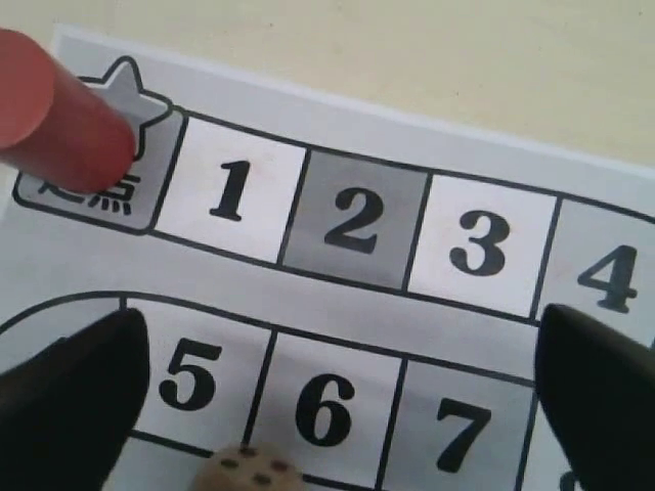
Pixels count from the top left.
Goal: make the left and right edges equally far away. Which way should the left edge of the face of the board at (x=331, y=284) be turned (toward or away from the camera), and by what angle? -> Turn it away from the camera by 1°.
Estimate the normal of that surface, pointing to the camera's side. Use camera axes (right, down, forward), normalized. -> [0.00, -0.11, -0.99]
